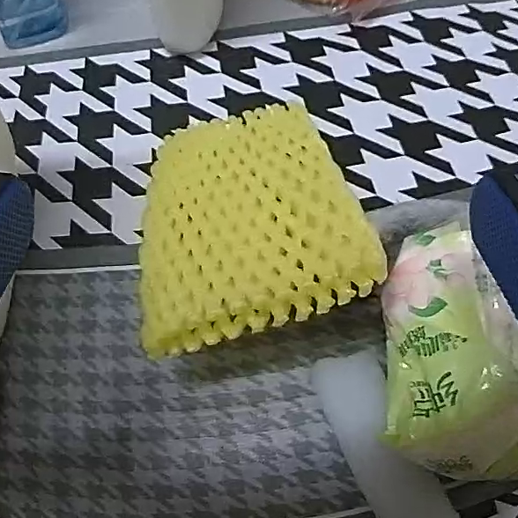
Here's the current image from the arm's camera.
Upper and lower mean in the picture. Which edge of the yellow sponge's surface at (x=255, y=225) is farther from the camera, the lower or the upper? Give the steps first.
Normal (right, down, forward): (-0.25, -0.68, -0.69)
Result: the upper edge

